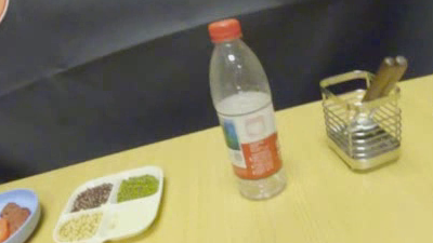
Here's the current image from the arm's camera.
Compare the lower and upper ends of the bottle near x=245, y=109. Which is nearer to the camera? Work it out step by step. Ends: lower x=263, y=199; upper x=224, y=19
Axis, upper to lower (right, down, forward): [0.21, 0.93, 0.29]
Result: The upper end
